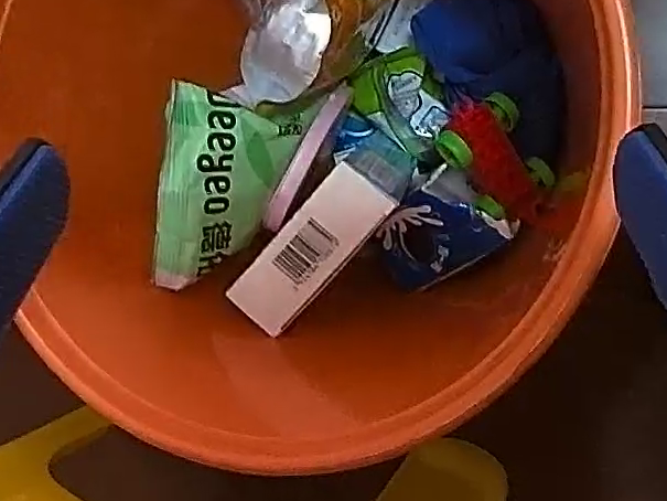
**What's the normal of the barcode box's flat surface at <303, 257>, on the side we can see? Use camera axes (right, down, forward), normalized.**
x=-0.24, y=0.25, z=-0.94

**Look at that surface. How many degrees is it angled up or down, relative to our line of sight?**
16 deg down

